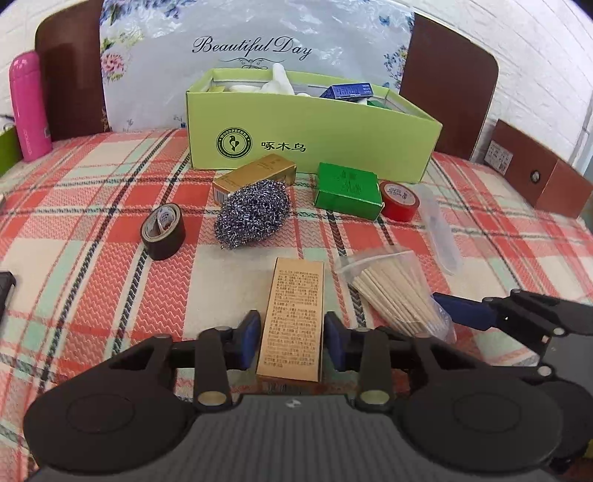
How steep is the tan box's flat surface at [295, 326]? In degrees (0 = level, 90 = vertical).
6°

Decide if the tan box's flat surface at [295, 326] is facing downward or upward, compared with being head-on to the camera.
Upward

